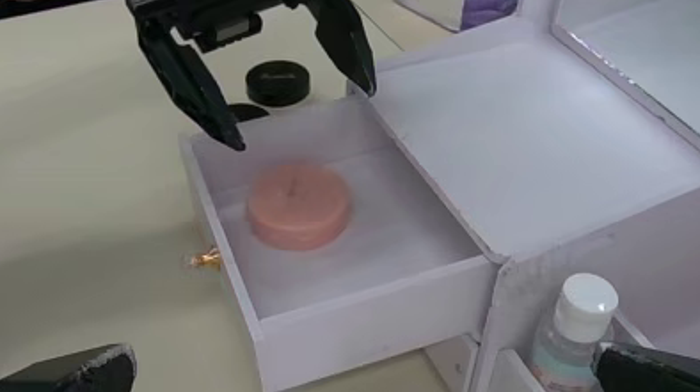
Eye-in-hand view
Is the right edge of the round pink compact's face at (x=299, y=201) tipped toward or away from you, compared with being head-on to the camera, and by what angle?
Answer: 0 degrees
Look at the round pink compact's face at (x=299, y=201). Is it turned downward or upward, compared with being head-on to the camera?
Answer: upward
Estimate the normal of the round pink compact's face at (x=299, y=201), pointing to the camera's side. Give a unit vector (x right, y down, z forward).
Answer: x=0.05, y=-0.71, z=-0.71
